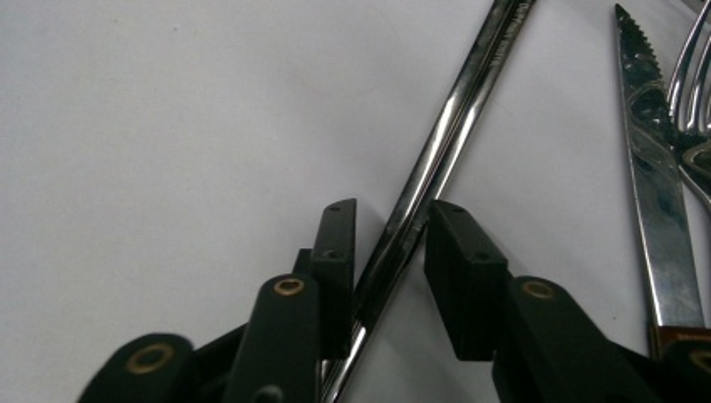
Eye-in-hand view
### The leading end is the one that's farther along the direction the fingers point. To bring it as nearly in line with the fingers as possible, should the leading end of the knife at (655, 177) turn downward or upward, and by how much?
turn it 56 degrees downward

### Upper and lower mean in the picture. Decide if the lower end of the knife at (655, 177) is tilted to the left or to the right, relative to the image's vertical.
to the right

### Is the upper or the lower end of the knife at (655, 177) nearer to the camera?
the lower end

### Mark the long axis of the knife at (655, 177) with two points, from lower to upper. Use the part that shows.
(685, 360) and (628, 1)

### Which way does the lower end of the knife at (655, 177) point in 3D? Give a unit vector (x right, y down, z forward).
x=-0.08, y=0.96, z=-0.28

